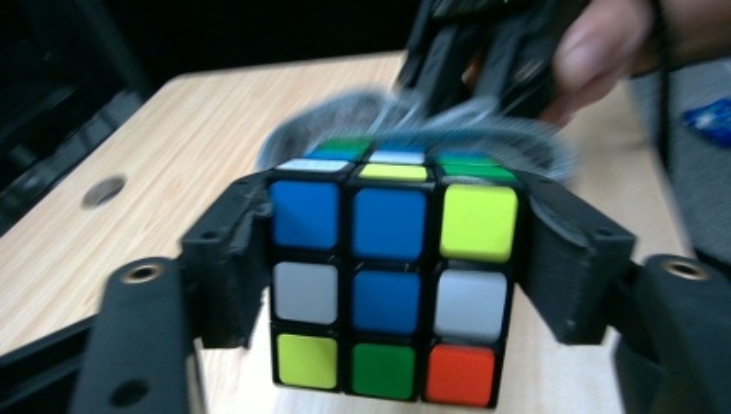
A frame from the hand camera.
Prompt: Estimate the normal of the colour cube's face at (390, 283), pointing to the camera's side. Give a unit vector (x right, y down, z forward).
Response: x=-0.08, y=0.20, z=-0.98

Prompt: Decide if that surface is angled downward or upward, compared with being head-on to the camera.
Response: down

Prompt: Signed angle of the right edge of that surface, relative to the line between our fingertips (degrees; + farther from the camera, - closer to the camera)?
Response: -4

